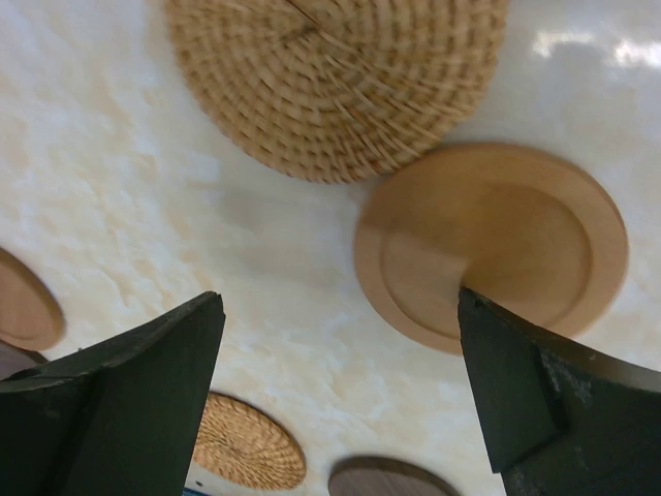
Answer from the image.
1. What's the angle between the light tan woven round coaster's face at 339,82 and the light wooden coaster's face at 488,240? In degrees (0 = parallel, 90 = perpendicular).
3°
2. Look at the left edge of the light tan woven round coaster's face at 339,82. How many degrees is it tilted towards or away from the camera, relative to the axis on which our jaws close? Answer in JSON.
{"direction": "away", "degrees": 16}
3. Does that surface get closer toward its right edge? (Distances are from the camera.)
yep
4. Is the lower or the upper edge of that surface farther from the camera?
lower
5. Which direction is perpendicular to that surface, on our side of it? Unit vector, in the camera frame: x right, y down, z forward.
[-0.31, 0.51, -0.80]
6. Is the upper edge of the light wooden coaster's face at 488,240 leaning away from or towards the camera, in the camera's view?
towards
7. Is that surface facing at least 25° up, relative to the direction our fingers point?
nope
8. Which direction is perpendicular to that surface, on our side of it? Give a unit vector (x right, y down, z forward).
[-0.28, 0.55, -0.79]
